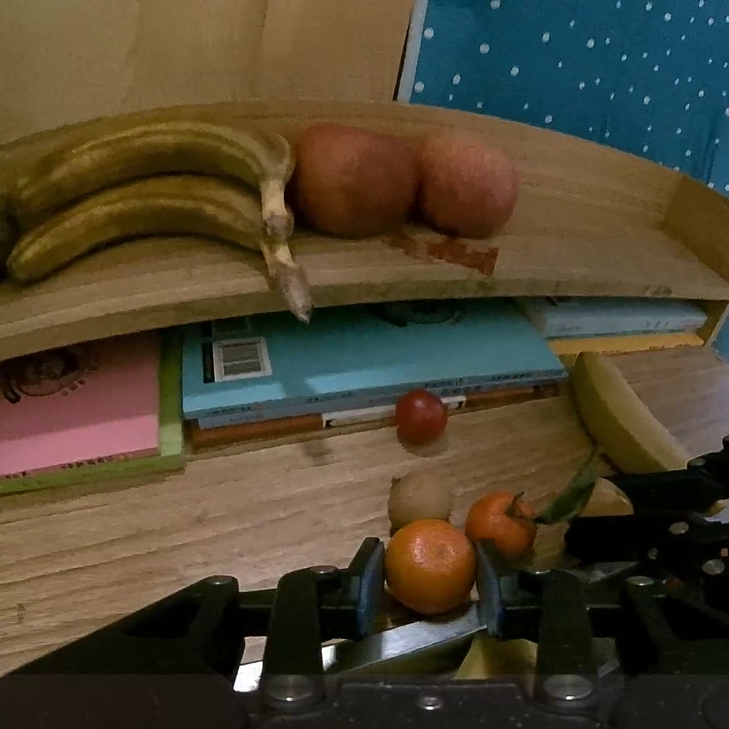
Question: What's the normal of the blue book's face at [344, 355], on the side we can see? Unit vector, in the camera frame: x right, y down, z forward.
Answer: (0.14, -0.75, -0.64)

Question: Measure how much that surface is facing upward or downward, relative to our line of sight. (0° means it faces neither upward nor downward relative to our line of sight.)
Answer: 50° upward

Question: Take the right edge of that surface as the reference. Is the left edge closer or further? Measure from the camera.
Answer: closer

